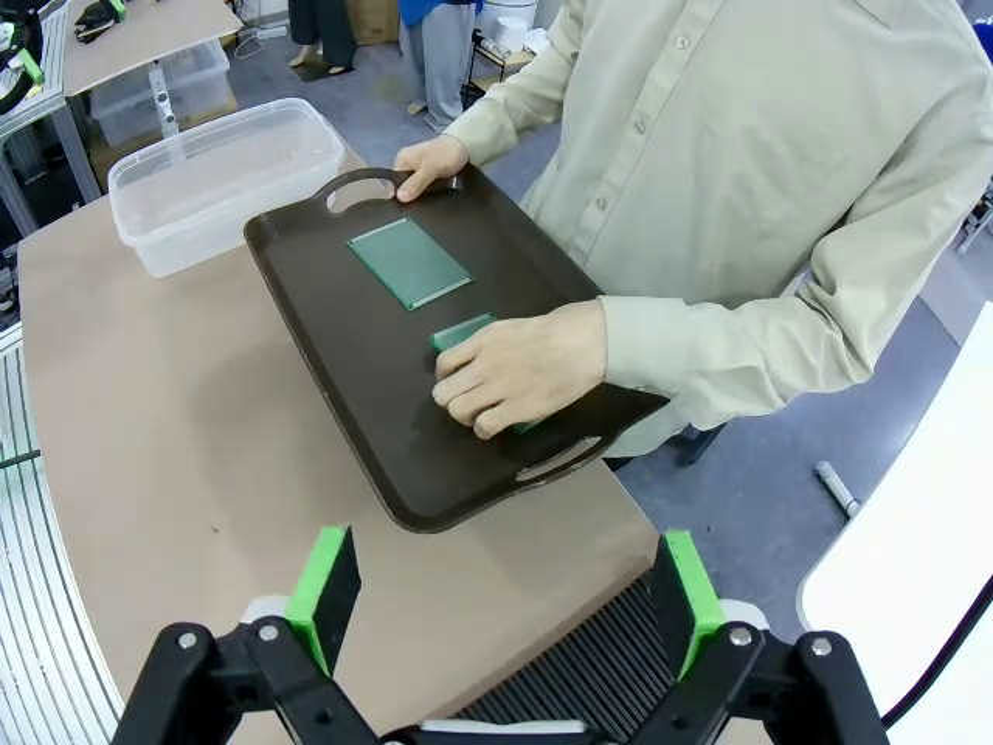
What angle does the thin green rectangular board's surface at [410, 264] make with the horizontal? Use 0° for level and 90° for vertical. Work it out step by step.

Normal (right, down, forward): (0.14, -0.54, -0.83)
Up: (0.16, -0.51, -0.84)
Result: 2°

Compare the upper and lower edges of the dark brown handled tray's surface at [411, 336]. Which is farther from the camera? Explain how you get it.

Normal (right, down, forward): (0.12, -0.56, -0.82)
Result: upper

